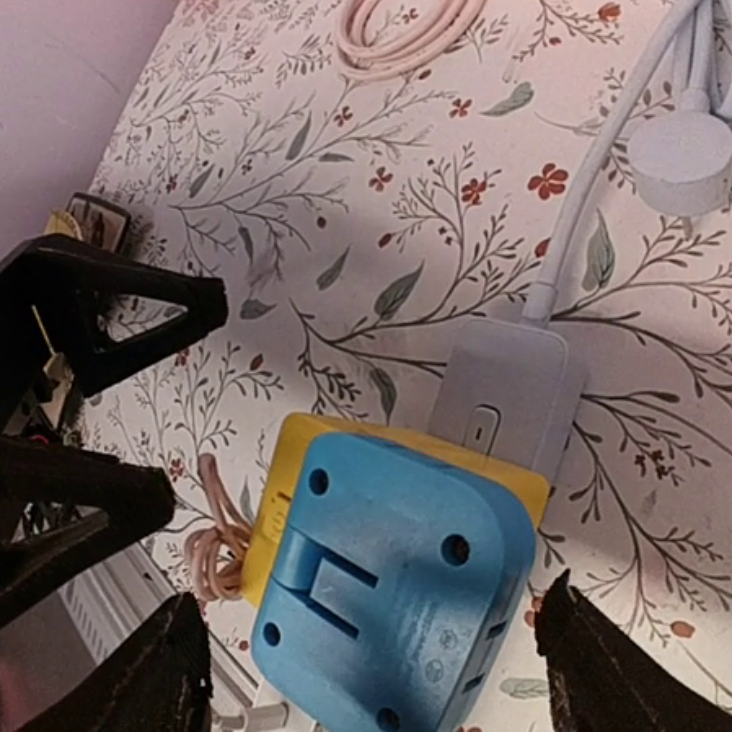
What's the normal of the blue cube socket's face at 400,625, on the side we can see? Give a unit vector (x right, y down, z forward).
(-0.61, -0.19, -0.77)
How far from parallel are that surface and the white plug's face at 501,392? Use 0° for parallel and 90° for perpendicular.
2 deg
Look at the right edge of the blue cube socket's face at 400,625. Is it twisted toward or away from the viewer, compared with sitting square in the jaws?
toward
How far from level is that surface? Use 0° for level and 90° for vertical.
1 deg
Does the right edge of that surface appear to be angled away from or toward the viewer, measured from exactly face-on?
toward
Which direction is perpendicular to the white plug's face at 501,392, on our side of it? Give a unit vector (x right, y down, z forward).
(-0.63, -0.21, -0.75)
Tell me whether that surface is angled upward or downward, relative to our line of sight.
up
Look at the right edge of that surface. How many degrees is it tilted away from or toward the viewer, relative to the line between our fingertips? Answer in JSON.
{"direction": "toward", "degrees": 38}
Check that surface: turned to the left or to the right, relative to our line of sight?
left
